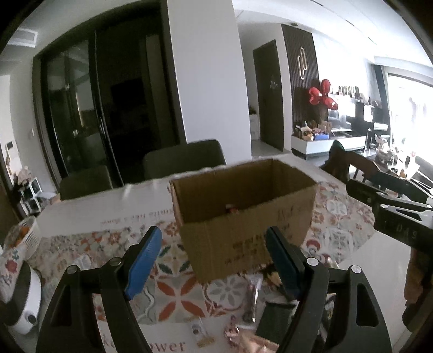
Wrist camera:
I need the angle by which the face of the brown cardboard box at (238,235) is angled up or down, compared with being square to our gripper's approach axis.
Down by 12 degrees
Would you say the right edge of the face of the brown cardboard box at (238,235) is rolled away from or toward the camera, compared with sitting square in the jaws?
Away
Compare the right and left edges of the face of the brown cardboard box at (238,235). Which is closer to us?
Left
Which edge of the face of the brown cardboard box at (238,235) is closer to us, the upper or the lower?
Upper
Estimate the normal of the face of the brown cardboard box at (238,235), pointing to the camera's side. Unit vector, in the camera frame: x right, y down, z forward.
(0.28, 0.40, -0.87)
